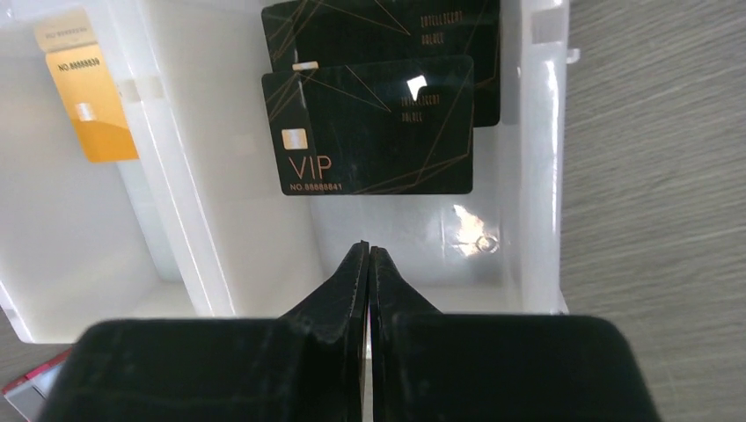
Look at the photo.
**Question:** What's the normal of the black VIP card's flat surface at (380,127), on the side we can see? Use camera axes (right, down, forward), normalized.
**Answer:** [-0.24, 0.35, -0.90]

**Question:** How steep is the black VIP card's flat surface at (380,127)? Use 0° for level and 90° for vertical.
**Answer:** 1°.

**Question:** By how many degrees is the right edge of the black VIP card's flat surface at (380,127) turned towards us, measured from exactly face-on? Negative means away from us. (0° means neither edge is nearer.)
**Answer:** 13

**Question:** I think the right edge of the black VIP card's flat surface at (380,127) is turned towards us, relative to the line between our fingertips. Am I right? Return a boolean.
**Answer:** True

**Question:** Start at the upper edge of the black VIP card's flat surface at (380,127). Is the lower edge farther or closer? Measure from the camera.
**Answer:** Farther.

